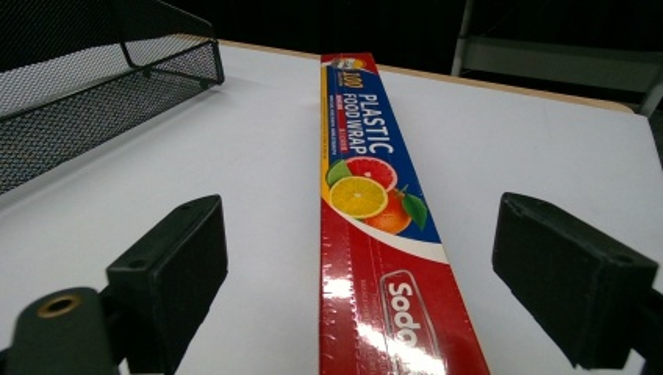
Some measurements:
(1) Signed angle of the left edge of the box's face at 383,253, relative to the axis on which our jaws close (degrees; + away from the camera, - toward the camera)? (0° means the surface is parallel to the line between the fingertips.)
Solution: 2
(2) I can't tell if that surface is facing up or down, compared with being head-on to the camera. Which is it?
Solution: up
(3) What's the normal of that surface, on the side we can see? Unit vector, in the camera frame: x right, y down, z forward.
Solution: [-0.02, -0.78, -0.62]
